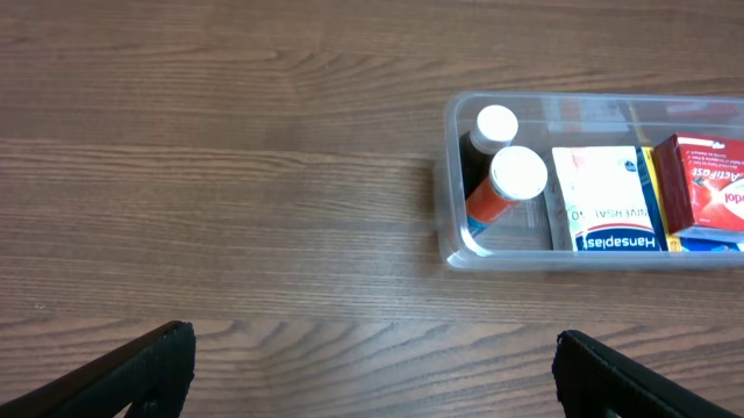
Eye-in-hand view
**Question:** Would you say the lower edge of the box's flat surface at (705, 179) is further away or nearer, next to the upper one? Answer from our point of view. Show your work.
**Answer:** Normal (right, down, forward): (0.04, -0.34, -0.94)
Result: Nearer.

